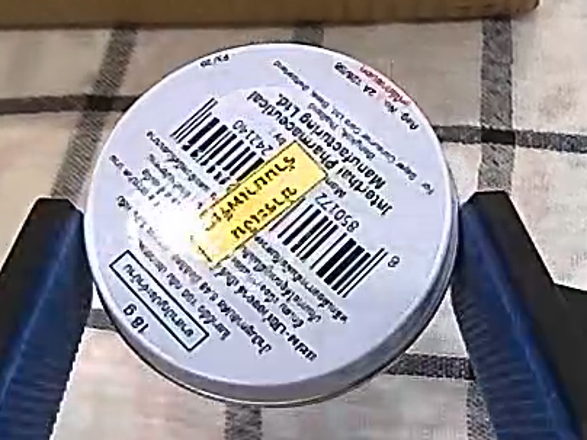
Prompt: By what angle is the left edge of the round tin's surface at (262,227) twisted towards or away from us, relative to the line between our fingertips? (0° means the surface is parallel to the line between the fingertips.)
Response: away from us by 7 degrees

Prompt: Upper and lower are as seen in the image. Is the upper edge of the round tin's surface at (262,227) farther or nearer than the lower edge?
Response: farther

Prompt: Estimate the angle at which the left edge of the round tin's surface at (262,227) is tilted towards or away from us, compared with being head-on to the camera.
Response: away from us by 8 degrees

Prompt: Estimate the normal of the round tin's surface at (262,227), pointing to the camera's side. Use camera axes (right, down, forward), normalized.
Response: x=-0.10, y=-0.34, z=-0.93

